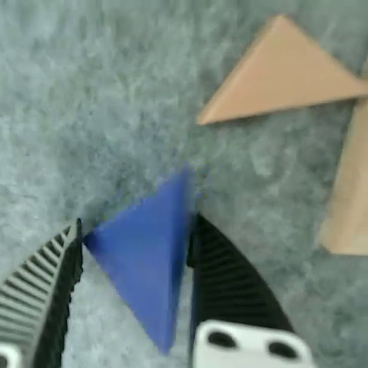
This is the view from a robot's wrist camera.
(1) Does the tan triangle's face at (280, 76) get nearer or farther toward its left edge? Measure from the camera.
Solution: nearer
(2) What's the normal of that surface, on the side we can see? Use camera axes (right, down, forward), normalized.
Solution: x=0.20, y=0.38, z=-0.90
